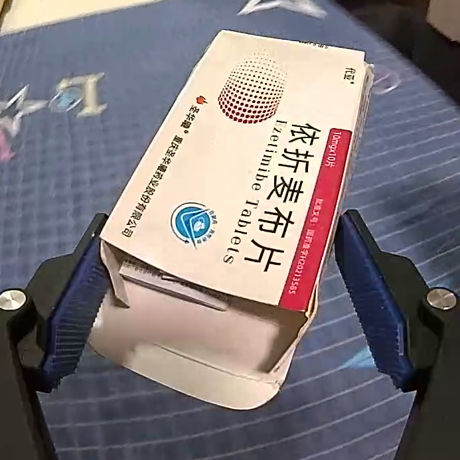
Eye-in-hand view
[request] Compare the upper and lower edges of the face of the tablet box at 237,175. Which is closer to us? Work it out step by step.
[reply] Normal (right, down, forward): [-0.03, -0.40, -0.92]
Result: The lower edge
